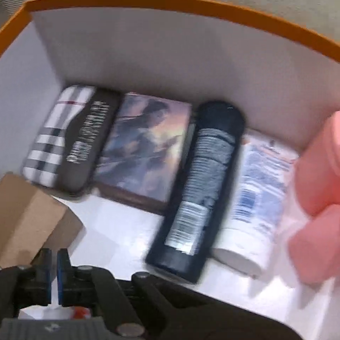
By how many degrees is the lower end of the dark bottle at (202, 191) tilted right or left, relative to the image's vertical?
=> 15 degrees left
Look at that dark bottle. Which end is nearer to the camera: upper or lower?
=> lower
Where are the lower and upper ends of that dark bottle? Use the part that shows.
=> (171, 279) and (221, 100)
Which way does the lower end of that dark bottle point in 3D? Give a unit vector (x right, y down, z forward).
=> [-0.29, 0.86, -0.41]
